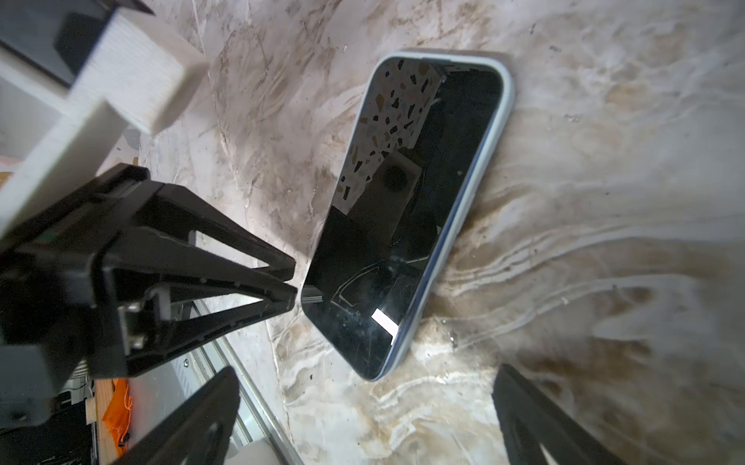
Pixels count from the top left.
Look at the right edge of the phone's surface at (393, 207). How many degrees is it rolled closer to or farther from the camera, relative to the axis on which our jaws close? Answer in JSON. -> {"direction": "closer", "degrees": 38}
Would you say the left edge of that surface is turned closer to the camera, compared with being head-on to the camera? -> No.
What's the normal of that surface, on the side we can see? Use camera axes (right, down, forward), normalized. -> x=-0.59, y=-0.02, z=-0.81
